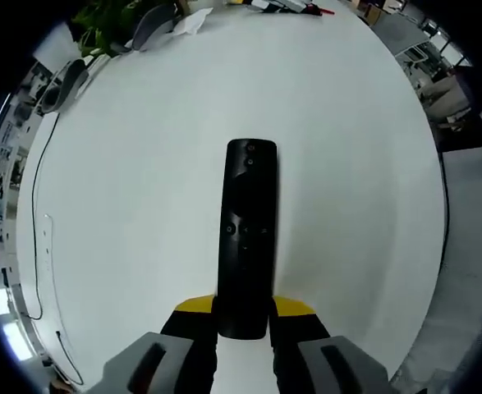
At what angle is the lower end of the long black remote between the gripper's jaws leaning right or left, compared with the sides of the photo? 4° left
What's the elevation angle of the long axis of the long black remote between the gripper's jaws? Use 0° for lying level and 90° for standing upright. 2°
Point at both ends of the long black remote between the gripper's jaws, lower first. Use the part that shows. <241, 339> and <253, 139>
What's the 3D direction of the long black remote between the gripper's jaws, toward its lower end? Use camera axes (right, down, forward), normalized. (-0.07, 0.98, -0.21)
